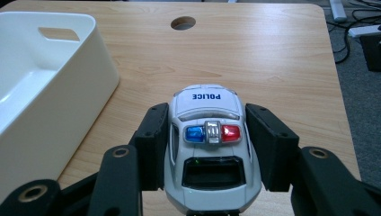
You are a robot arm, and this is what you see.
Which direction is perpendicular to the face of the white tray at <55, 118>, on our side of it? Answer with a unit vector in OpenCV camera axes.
[0.96, 0.24, -0.12]
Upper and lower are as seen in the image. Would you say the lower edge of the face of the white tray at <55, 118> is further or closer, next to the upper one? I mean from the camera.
further
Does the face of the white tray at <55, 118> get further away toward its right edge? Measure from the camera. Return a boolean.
true
